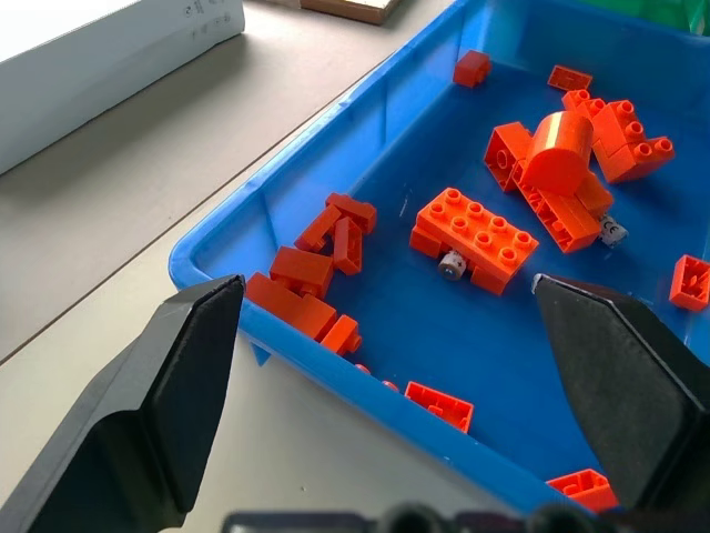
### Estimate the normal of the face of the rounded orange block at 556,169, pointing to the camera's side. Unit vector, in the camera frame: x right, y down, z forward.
(-0.35, 0.79, -0.51)

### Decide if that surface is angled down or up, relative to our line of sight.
Down.

